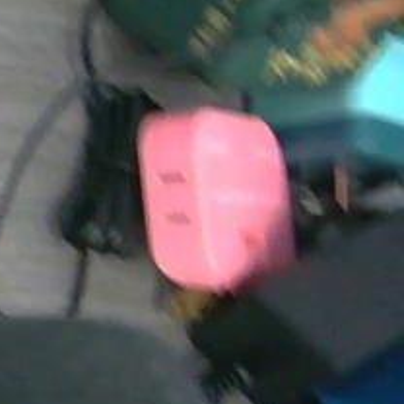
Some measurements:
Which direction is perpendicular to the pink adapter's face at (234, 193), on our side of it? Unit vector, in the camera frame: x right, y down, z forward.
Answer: (0.89, -0.06, -0.46)
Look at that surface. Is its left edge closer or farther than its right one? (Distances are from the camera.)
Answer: closer
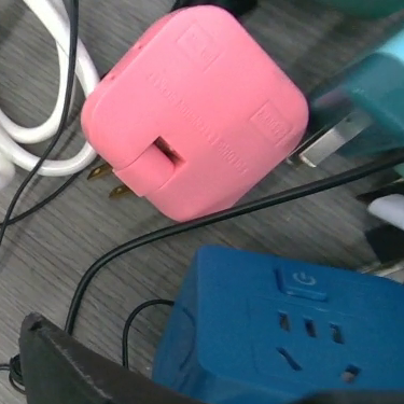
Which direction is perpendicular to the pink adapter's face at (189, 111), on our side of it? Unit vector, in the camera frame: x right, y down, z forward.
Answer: (0.40, 0.26, -0.88)
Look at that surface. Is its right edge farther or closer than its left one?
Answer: farther
